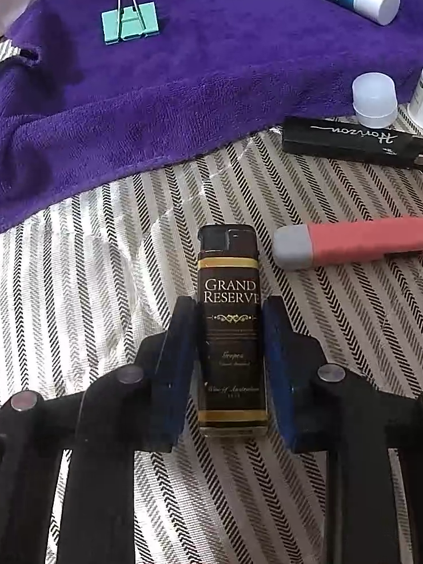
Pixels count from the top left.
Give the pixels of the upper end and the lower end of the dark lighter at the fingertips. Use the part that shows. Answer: (x=223, y=224) and (x=236, y=435)
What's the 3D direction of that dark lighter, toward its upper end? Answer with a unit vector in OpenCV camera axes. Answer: x=-0.04, y=-0.93, z=0.37
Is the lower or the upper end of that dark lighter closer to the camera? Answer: lower
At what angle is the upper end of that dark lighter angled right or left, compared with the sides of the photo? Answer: left by 4 deg
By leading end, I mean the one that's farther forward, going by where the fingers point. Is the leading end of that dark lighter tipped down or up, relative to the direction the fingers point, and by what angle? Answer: up by 42 deg
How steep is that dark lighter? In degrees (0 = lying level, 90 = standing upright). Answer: 1 deg
